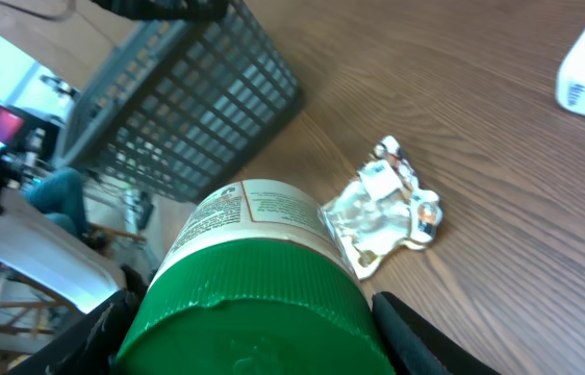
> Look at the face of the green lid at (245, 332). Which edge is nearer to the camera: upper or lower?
Upper.
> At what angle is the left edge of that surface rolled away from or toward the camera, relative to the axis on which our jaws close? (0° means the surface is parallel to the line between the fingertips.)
Toward by 1°.
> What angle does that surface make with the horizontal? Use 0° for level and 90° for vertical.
61°.
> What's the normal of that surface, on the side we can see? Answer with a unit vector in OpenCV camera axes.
x=0.09, y=0.28, z=-0.96
